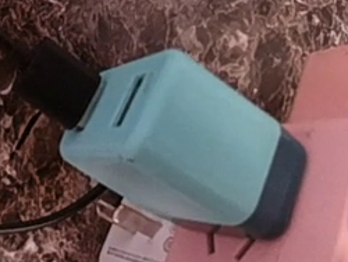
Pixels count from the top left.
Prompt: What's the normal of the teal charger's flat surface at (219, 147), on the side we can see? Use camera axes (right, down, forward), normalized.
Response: x=0.48, y=-0.02, z=-0.87

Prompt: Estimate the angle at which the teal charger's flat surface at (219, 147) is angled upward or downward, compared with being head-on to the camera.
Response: 0 degrees

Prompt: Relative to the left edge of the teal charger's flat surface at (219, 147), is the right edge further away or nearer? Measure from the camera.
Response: further away

